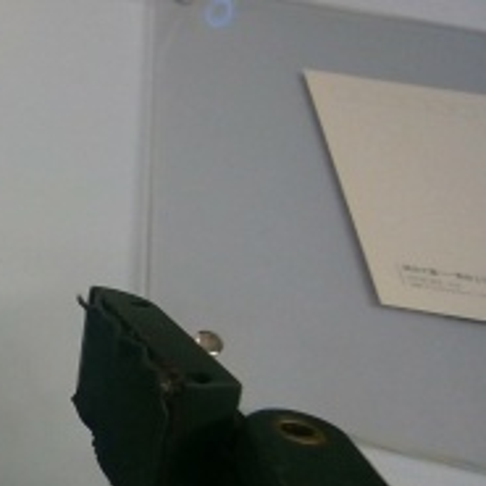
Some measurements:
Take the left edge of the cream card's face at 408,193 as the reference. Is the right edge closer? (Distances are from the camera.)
No.
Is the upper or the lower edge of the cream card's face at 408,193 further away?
Upper.
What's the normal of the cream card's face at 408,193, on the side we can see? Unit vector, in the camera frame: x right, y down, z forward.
x=0.42, y=-0.65, z=-0.63
